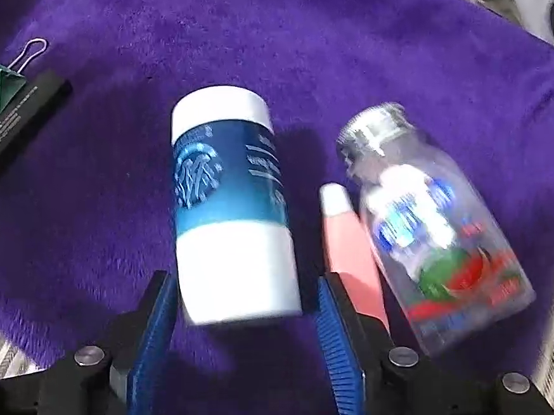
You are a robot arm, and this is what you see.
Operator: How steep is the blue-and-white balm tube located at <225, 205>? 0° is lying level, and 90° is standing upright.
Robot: 1 degree.
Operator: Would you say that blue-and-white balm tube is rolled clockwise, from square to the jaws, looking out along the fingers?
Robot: No.
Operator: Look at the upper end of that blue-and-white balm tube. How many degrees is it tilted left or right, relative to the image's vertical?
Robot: Left by 6 degrees.
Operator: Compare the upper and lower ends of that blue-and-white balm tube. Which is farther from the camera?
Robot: Upper.
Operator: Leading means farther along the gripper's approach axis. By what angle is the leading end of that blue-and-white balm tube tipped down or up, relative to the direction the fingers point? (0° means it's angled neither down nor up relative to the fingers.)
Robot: Up by 51 degrees.
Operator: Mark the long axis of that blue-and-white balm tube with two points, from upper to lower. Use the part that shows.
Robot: <214, 86> and <238, 323>
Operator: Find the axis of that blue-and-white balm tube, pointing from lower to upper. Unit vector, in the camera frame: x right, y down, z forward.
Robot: [-0.14, -0.93, 0.34]
